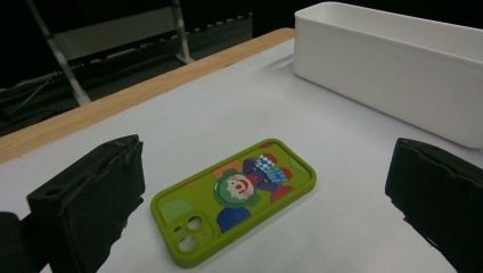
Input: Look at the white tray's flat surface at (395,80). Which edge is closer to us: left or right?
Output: right
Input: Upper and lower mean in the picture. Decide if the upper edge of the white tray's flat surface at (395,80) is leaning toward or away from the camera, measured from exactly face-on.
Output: toward
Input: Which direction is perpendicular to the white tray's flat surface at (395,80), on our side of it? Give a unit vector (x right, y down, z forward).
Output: [-0.73, 0.52, -0.44]
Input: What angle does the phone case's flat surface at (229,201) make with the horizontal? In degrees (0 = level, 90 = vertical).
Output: 0 degrees
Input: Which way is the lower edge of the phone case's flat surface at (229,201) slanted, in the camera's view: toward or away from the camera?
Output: toward
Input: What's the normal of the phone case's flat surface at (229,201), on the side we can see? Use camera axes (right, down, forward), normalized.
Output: [-0.03, -0.74, -0.67]
